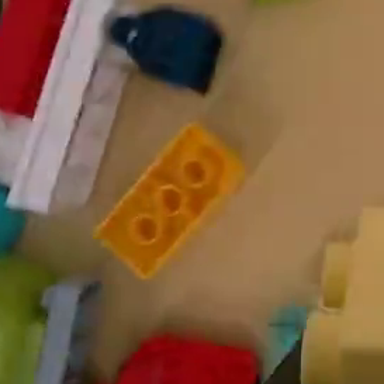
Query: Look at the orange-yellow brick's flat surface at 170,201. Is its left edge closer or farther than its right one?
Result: Farther.
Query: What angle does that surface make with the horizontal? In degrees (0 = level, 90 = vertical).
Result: 2 degrees.
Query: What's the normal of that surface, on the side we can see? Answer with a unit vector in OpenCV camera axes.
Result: (-0.33, 0.03, -0.94)
